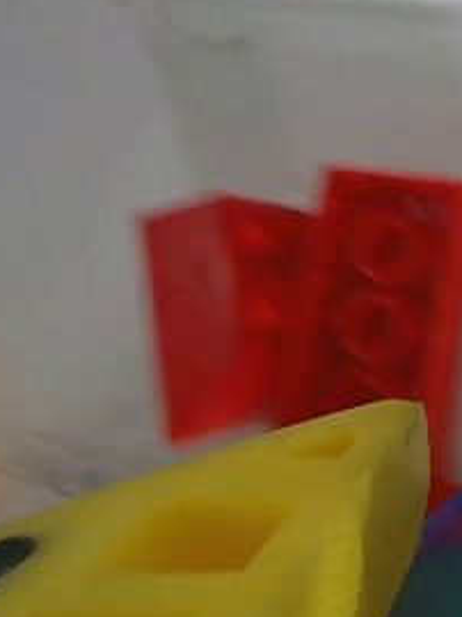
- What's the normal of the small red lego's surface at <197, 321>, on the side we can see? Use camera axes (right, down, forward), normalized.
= [-0.54, -0.01, -0.84]
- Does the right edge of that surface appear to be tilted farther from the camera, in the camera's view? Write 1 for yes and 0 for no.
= 0
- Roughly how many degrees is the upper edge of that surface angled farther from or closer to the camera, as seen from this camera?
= 0°
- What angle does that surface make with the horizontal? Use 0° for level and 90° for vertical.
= 1°
